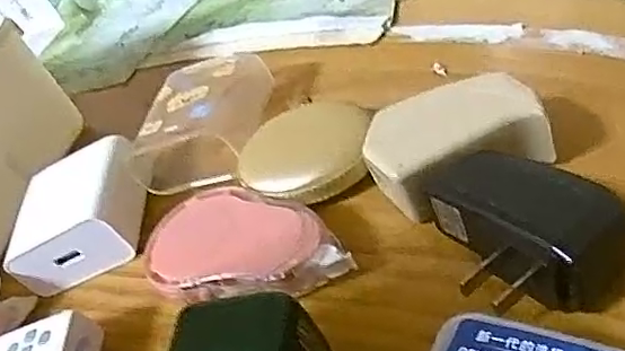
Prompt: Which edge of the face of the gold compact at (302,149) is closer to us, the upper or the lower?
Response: Lower

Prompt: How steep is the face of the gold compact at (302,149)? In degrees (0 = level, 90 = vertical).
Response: 1 degree

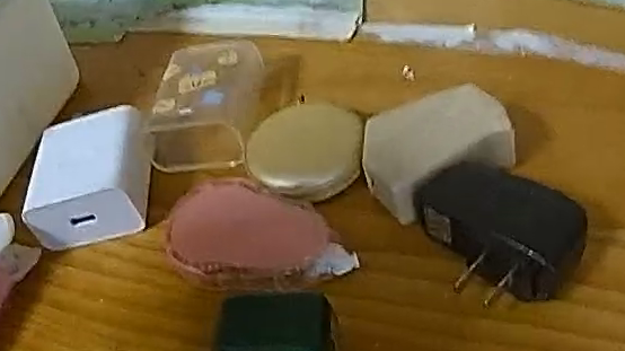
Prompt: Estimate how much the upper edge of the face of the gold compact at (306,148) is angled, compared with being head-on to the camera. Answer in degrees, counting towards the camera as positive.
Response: -44

